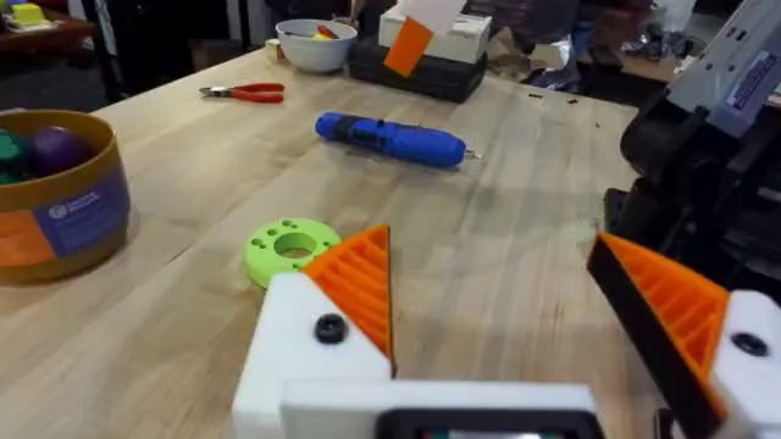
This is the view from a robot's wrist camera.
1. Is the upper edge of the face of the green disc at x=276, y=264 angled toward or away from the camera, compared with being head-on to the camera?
away from the camera
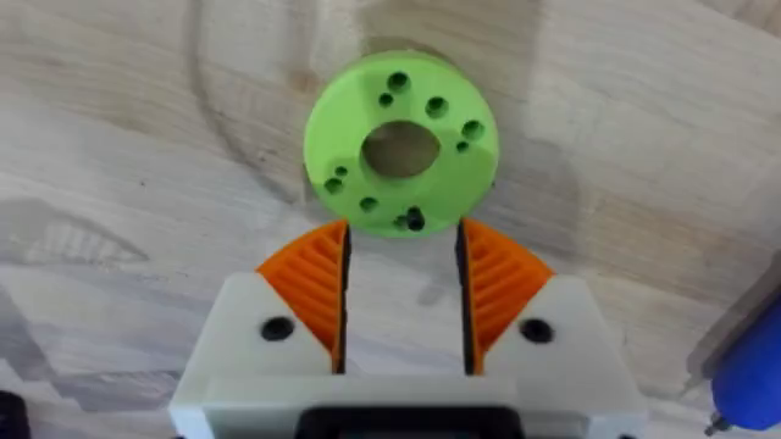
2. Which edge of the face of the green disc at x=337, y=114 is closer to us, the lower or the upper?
the upper edge
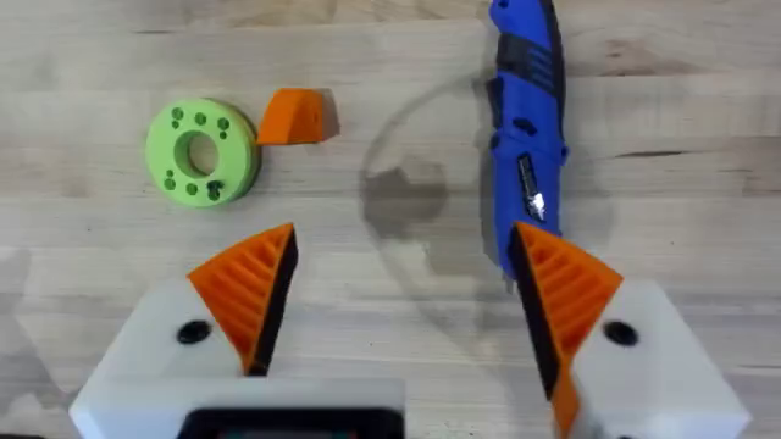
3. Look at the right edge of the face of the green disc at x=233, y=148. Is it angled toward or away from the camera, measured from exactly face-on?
toward the camera
